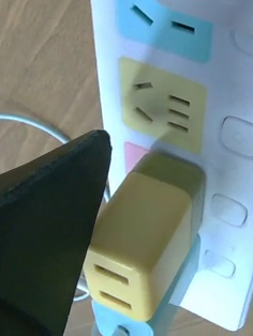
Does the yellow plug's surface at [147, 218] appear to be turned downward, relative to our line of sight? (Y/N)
N

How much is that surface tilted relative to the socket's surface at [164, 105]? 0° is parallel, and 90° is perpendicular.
82°

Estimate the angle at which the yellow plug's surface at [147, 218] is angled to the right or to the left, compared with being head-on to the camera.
to the left by 2°

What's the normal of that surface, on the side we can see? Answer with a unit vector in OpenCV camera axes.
x=-0.06, y=-0.53, z=-0.85

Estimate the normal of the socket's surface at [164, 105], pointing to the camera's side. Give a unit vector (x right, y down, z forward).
x=-0.56, y=0.65, z=-0.52

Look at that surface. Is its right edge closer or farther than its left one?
closer

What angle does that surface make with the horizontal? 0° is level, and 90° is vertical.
1°

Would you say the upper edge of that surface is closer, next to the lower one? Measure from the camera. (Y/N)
Y

